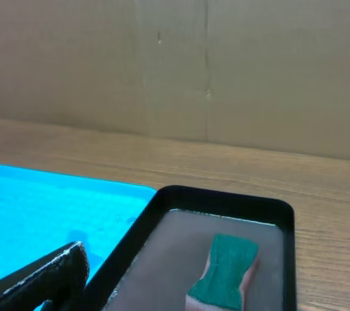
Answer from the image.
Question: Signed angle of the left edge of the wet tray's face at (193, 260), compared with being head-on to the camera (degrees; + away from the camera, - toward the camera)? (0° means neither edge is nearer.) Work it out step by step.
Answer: Normal (right, down, forward): [-0.04, -0.90, -0.43]
Result: 2

